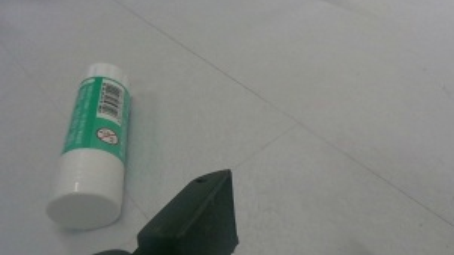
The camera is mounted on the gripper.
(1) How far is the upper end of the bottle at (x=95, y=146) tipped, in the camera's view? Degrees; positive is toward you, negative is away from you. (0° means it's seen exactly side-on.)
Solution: -45
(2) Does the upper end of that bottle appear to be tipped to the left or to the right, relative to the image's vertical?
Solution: Right
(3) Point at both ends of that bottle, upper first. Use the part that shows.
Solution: (x=110, y=65) and (x=80, y=229)
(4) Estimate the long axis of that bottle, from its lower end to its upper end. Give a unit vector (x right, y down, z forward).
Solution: [-0.09, -0.68, 0.73]
